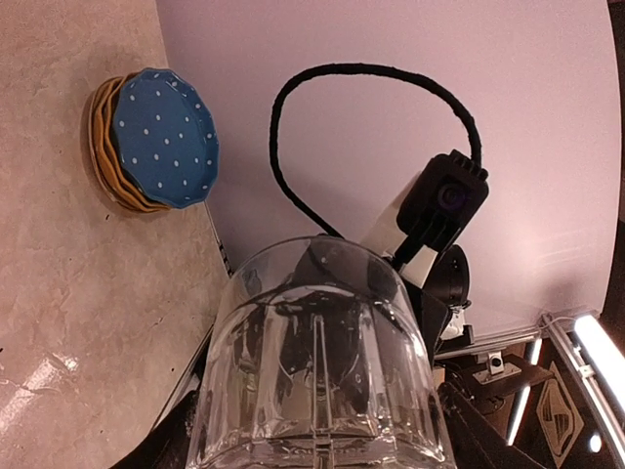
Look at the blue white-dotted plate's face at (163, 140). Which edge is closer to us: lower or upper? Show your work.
Normal (right, down, forward): [0.91, -0.14, -0.38]
Result: lower
